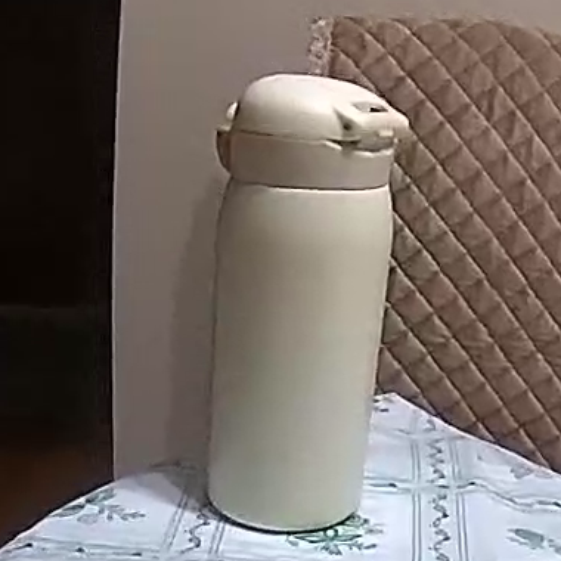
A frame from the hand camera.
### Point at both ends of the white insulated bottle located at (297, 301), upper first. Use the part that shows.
(314, 76) and (284, 531)

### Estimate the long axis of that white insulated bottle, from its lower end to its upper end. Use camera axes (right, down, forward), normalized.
[0.04, -0.96, -0.28]

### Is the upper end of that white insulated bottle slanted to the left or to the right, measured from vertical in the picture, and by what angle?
Right by 4°

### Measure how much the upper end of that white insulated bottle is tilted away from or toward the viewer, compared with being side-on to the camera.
Toward by 18°

